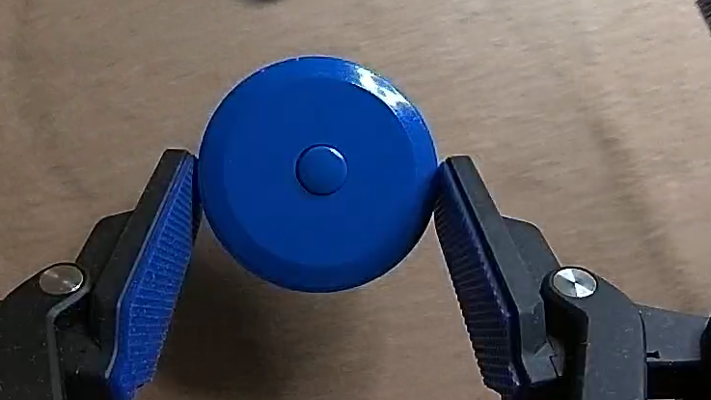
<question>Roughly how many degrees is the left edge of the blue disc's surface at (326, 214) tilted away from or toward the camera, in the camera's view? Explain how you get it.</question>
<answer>Normal (right, down, forward): (0.14, -0.04, -0.99)
Result: Toward by 5 deg</answer>
